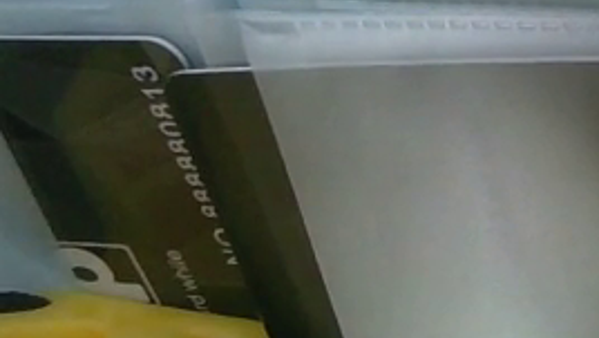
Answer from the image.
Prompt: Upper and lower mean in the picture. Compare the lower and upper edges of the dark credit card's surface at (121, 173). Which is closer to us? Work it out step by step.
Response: Normal (right, down, forward): x=-0.52, y=0.56, z=-0.64
Result: The upper edge.

